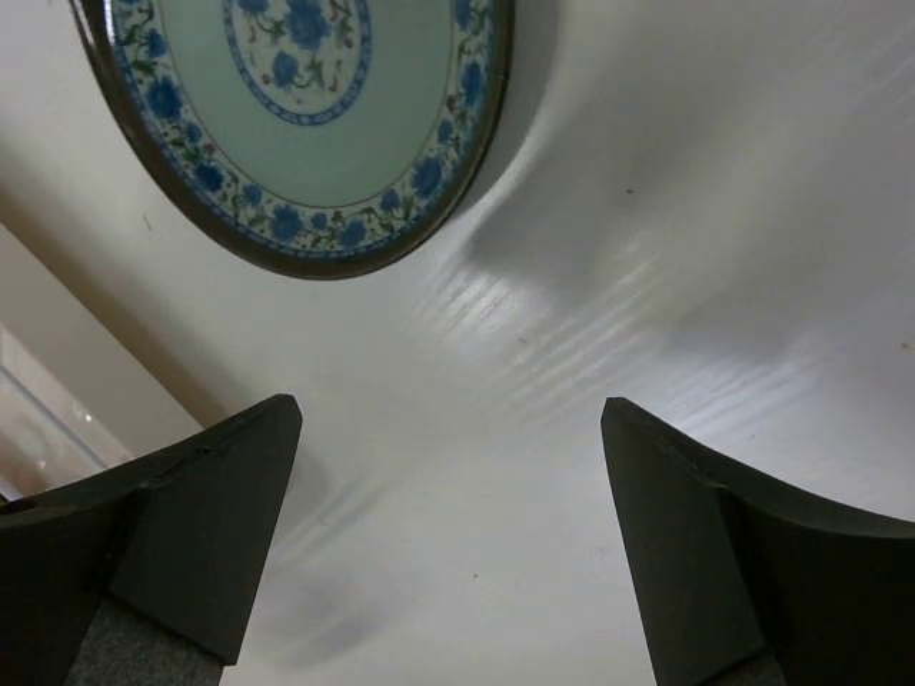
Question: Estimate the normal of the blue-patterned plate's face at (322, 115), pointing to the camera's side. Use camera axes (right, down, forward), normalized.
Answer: [-0.44, 0.40, -0.80]

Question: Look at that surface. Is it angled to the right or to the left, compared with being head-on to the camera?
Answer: Left.

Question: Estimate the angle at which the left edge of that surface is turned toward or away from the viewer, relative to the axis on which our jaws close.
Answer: Away by 24°.

